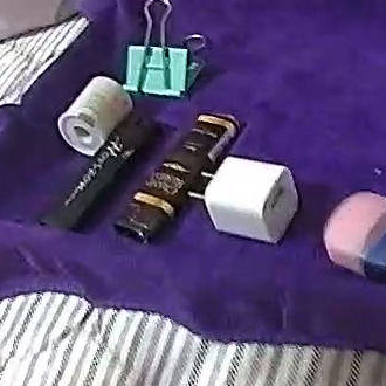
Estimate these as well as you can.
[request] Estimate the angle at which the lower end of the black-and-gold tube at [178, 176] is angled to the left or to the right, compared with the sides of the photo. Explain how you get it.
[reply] Ends: lower [129, 240]; upper [230, 114]
Result: 39° to the left
